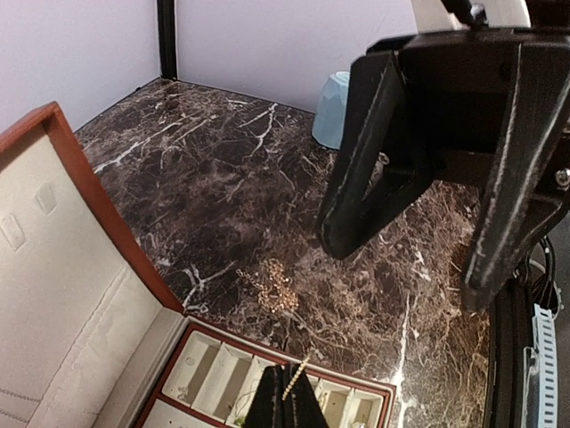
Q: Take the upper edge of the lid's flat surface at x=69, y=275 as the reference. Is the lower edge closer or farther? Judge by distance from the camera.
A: farther
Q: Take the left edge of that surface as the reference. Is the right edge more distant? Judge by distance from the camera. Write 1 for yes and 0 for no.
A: 1
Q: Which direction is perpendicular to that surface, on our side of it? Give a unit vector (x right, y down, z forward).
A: x=0.93, y=0.12, z=-0.34
